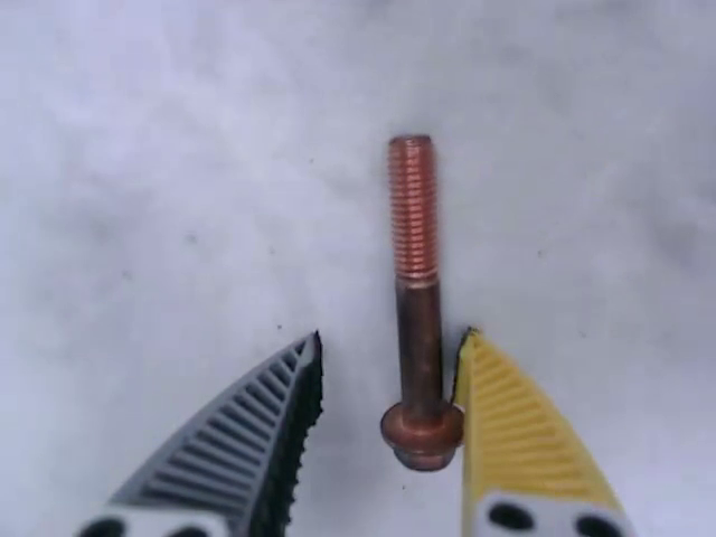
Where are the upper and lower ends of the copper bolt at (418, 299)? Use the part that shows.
(411, 135) and (425, 470)

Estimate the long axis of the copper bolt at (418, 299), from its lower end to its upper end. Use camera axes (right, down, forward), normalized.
(-0.07, -0.96, -0.26)

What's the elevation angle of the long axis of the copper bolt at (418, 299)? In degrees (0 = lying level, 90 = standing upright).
5 deg

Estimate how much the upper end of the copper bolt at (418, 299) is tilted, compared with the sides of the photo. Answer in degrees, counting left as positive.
2

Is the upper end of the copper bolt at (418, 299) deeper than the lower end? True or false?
false

